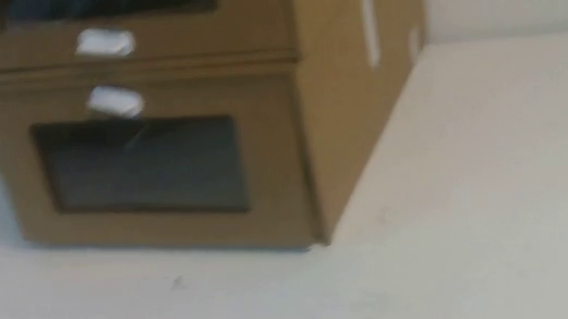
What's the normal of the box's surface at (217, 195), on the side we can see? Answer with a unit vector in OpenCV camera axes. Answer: (-0.34, 0.49, -0.80)
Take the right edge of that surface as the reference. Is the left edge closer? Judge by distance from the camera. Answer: no
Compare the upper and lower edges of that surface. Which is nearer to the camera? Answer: the upper edge
